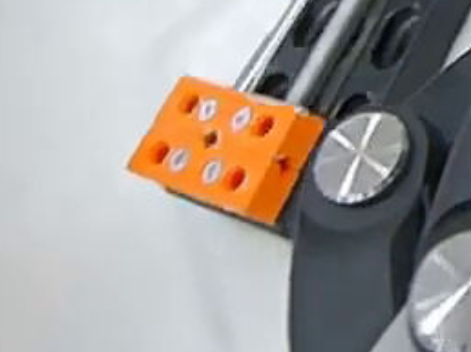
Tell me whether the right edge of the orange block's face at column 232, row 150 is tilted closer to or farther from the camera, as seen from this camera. closer
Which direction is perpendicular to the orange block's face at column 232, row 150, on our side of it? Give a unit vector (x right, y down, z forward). (-0.67, -0.29, -0.68)
